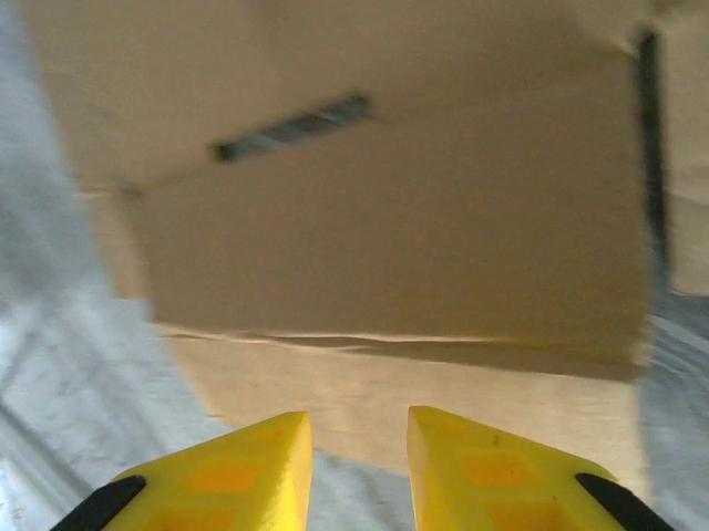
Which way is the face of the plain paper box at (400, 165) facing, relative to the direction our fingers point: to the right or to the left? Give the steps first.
Normal (right, down, forward): x=-0.52, y=0.21, z=-0.83
Fingers: x=0.00, y=-0.42, z=0.91
Result: left
